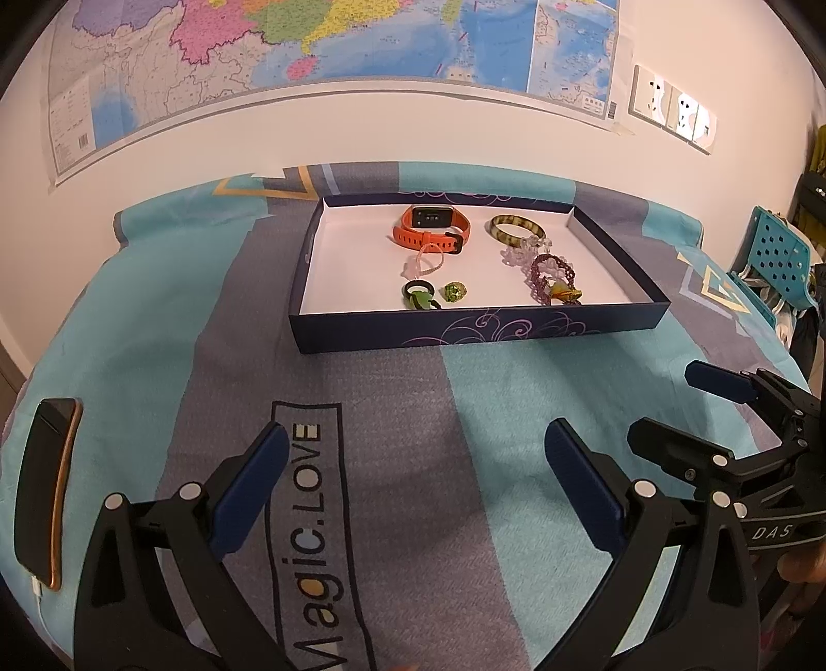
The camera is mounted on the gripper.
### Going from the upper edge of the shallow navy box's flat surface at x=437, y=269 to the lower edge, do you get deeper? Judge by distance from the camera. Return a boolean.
False

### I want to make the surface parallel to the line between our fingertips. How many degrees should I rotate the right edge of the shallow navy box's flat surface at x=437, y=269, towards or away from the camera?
Turn it 3 degrees towards the camera.

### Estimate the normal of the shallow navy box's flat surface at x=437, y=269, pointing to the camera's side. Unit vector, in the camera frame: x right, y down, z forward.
[0.05, -0.68, -0.73]

